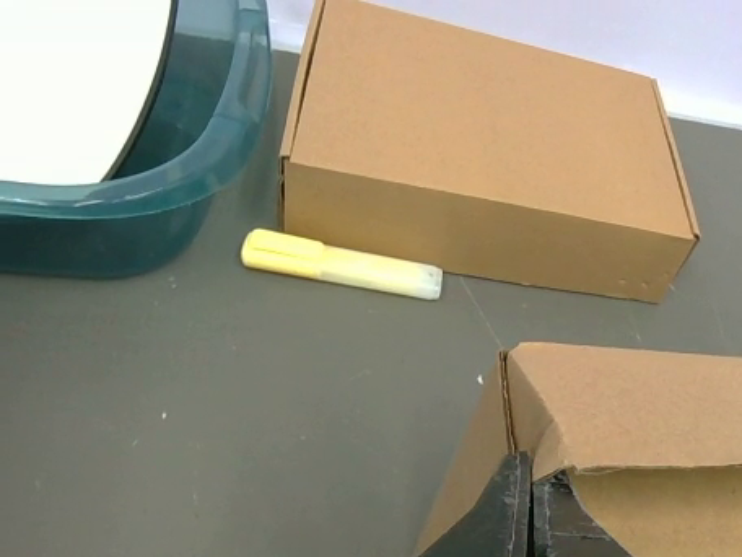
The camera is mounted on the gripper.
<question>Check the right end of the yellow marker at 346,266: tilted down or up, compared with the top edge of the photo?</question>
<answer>down</answer>
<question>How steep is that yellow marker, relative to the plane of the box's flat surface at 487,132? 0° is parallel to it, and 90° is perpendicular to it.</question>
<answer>3°</answer>
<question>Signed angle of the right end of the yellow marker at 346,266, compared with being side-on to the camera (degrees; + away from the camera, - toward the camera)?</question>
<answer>0</answer>
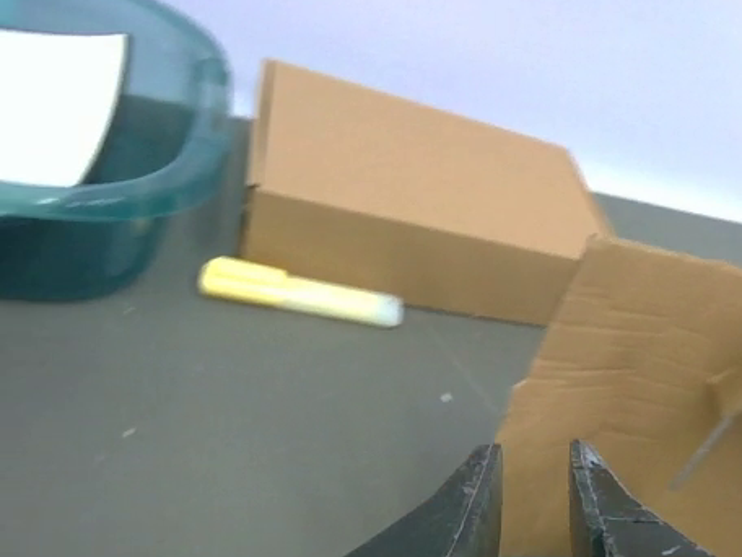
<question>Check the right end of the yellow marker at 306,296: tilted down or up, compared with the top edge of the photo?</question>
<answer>down</answer>
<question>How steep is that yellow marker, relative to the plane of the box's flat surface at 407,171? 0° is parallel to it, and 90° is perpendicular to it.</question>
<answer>3°</answer>
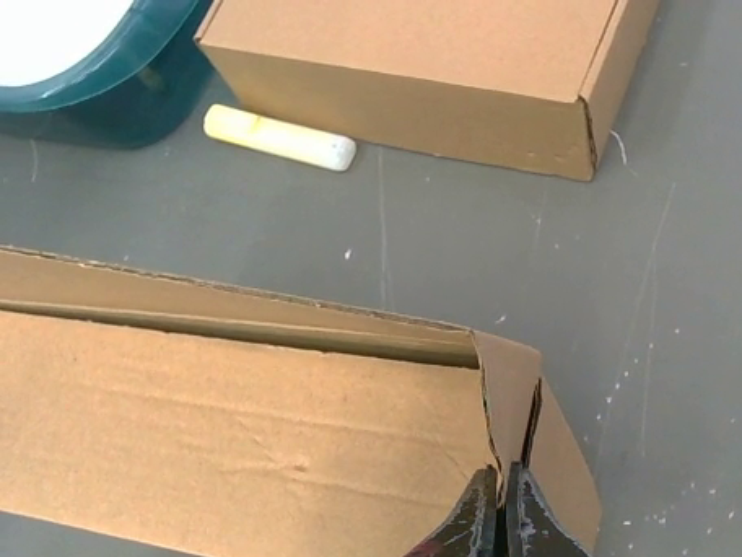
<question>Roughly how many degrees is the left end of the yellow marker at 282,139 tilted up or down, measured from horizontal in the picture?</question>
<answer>16° up</answer>
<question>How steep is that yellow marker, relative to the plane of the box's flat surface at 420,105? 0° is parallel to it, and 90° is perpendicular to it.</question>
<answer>2°</answer>
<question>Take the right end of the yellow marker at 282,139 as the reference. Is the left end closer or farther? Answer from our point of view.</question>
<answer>farther</answer>
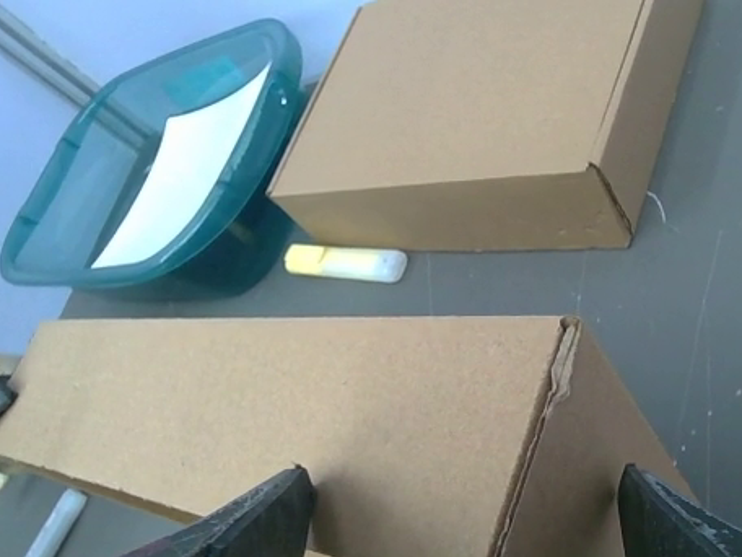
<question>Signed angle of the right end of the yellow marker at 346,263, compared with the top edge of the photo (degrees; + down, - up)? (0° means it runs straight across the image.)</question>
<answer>5</answer>
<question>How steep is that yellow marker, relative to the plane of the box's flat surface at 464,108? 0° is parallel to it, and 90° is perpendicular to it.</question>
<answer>3°</answer>
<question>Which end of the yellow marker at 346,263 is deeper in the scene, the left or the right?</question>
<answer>left</answer>
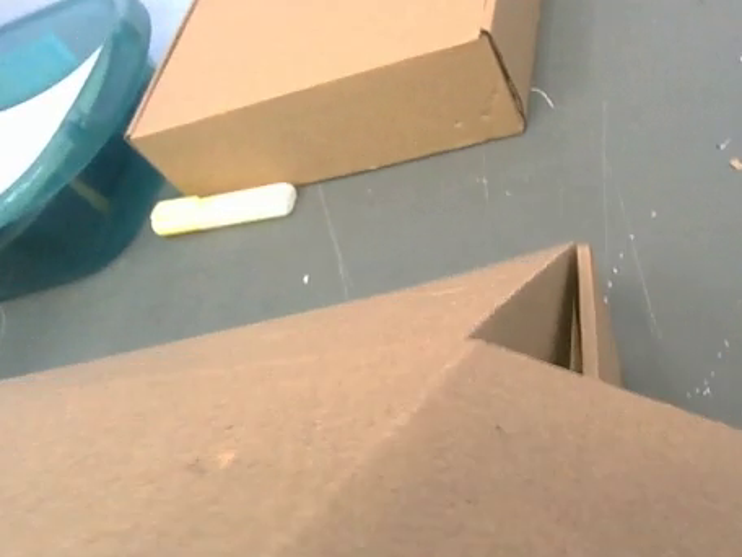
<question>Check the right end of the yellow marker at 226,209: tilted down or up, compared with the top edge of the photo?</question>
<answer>up</answer>
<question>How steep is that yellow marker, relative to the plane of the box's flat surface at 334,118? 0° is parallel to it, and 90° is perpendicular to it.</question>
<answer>1°</answer>
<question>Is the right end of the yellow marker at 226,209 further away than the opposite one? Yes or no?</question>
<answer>no</answer>
